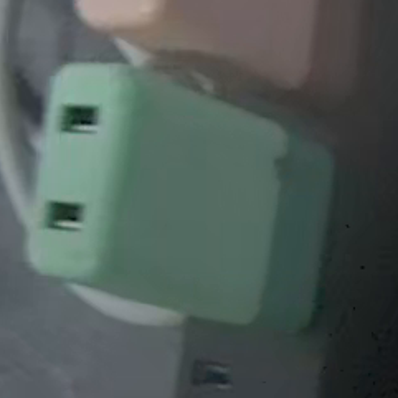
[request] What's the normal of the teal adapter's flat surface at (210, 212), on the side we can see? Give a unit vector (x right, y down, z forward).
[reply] [0.53, 0.01, -0.85]
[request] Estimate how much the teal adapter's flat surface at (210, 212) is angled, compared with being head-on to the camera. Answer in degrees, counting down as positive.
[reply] 1
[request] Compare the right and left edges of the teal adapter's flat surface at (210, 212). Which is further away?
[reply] The right edge
